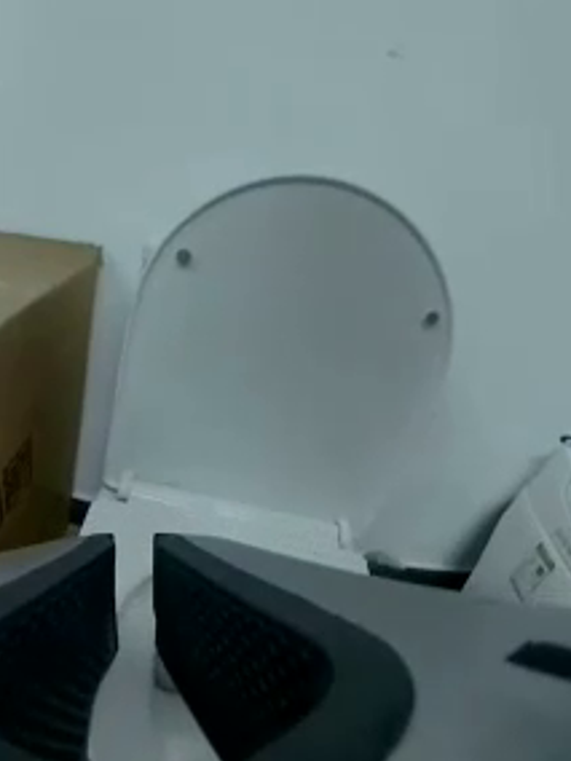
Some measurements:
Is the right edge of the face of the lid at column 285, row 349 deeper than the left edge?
yes
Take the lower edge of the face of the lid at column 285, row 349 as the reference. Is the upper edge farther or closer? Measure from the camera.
closer
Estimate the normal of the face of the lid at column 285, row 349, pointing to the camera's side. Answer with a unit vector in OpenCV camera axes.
x=0.18, y=0.36, z=-0.92
